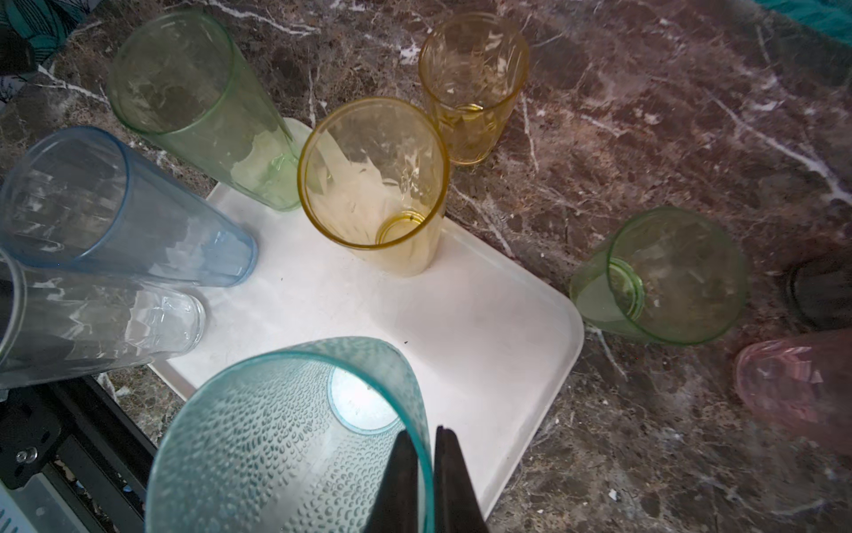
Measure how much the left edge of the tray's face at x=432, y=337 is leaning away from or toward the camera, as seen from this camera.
3° away.

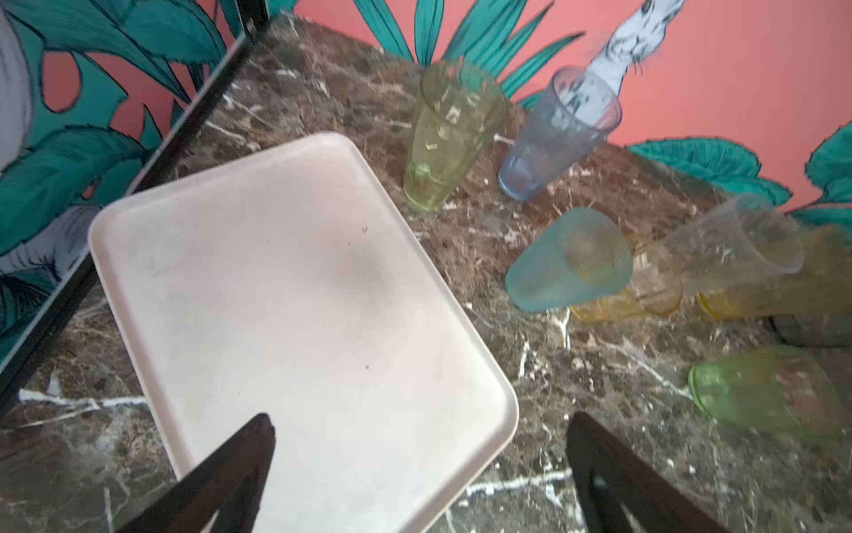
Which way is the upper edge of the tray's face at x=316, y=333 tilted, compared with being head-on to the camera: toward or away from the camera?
Away.

